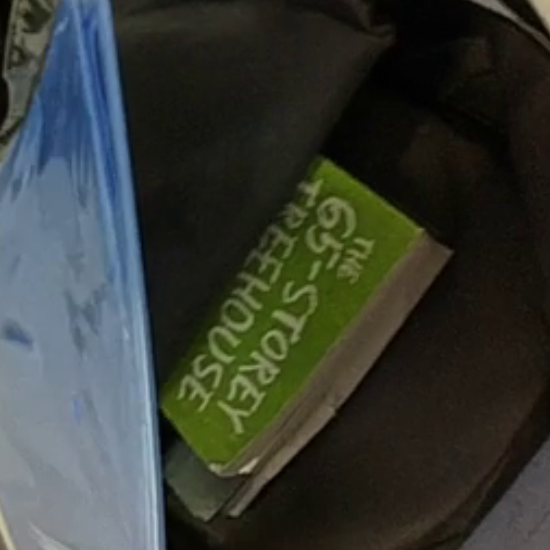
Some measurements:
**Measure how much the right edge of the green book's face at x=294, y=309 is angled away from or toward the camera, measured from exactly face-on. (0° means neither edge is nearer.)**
Toward the camera by 23°

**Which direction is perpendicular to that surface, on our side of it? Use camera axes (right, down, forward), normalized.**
(-0.42, -0.17, -0.89)

